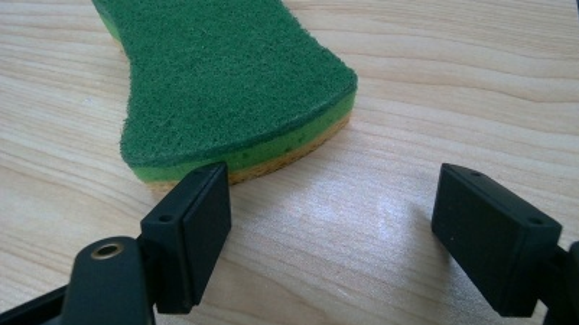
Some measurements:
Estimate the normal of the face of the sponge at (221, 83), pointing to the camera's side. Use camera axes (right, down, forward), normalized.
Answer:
x=-0.04, y=-0.47, z=-0.88
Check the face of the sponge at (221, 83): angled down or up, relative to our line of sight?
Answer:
up
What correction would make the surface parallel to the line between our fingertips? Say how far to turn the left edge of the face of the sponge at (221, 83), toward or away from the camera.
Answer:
0°
